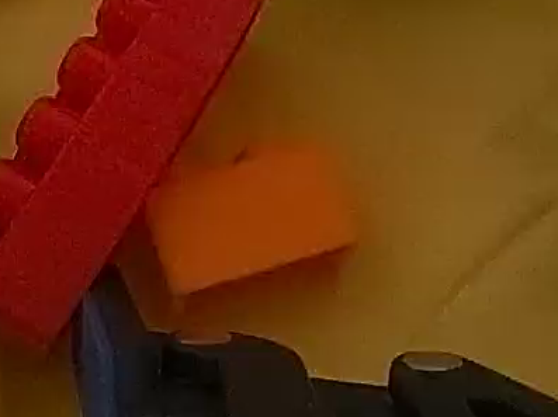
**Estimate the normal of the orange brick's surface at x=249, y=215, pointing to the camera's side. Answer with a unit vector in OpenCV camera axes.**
x=0.26, y=-0.34, z=-0.90

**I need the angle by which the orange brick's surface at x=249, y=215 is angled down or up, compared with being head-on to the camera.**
20 deg up

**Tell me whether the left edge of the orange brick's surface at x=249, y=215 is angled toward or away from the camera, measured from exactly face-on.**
toward the camera

